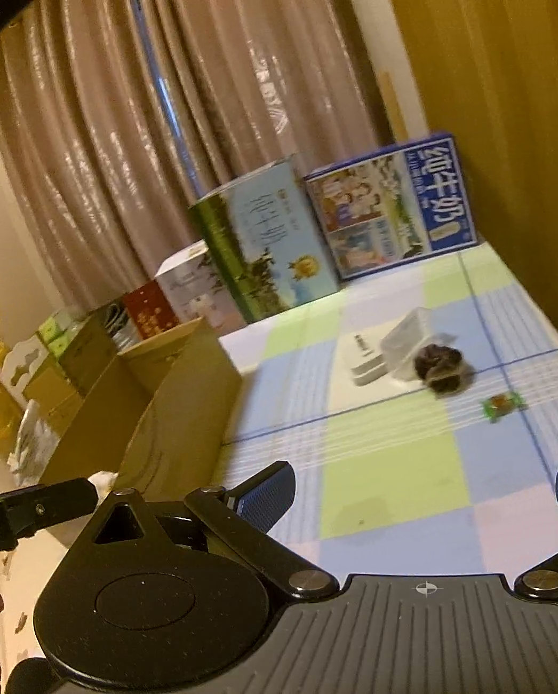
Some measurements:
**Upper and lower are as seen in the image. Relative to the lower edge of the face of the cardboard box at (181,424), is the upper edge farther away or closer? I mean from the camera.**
farther away

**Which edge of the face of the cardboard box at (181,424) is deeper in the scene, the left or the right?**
the right edge

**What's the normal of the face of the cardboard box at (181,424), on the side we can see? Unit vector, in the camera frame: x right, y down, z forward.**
x=0.89, y=-0.25, z=-0.38

